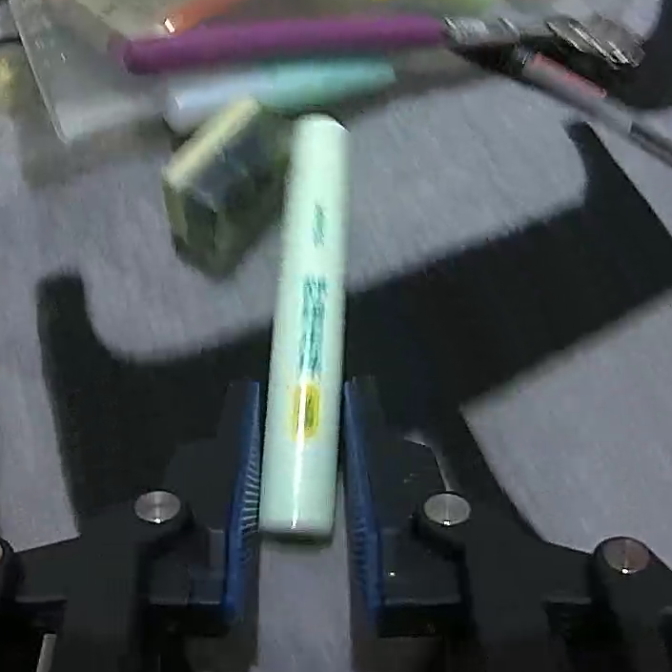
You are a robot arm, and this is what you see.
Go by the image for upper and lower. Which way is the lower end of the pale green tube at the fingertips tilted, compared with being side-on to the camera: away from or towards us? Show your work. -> Ends: lower (296,535); upper (319,115)
Axis, upper to lower (right, down, forward): [-0.03, 0.91, -0.41]
Result: towards us
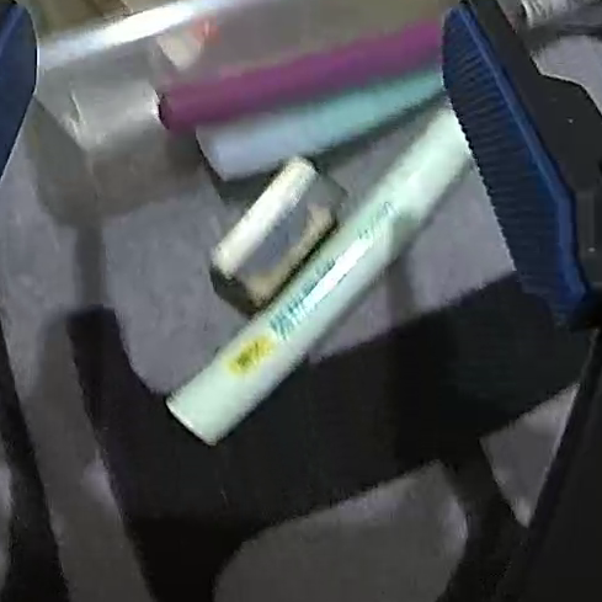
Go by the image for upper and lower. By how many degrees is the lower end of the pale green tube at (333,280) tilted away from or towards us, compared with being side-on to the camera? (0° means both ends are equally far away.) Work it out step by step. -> Ends: lower (187,429); upper (466,117)
Axis, upper to lower (right, down, forward): [-0.65, 0.76, -0.11]
Result: towards us by 10 degrees
